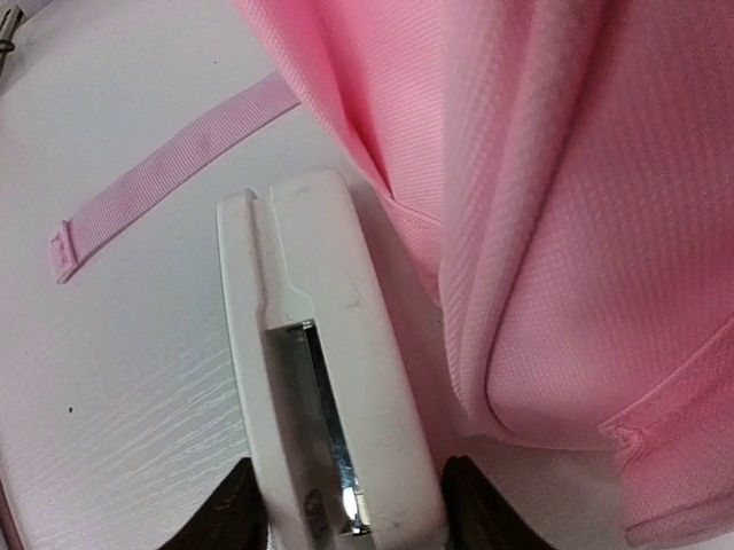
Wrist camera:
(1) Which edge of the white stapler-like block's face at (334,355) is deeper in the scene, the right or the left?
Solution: left
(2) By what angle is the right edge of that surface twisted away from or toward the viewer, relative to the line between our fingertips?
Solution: 6 deg toward
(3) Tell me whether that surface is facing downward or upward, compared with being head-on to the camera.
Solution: up
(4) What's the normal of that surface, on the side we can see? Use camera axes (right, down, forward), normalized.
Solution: (-0.09, -0.37, -0.92)
